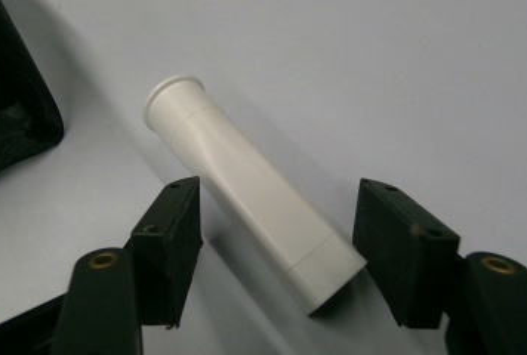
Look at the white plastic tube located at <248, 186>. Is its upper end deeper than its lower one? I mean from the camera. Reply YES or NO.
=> YES
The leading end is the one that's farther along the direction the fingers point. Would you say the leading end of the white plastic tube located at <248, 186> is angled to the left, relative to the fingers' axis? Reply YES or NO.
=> YES
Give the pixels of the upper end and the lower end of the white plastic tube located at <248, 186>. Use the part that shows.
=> <159, 85> and <338, 289>
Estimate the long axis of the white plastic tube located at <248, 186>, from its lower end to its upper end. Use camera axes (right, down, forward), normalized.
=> [-0.63, -0.69, 0.34]
